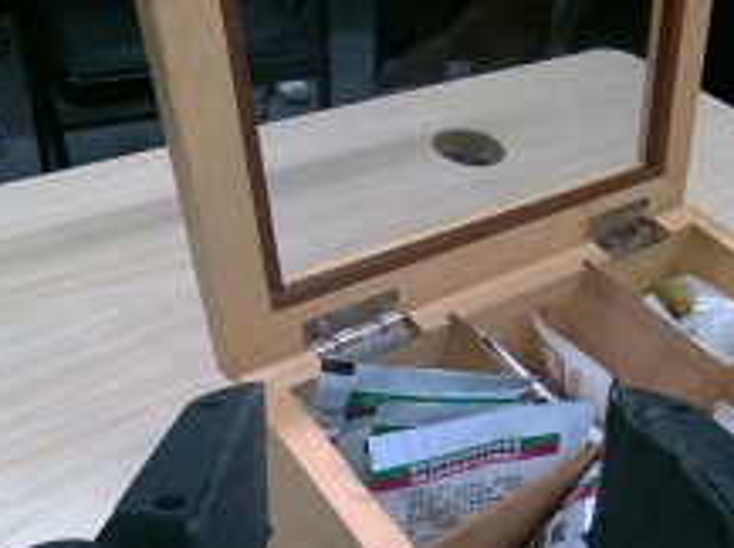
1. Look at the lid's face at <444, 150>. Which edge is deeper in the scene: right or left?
right
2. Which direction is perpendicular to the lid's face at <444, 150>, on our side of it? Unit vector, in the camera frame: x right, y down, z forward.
[0.54, 0.13, -0.83]
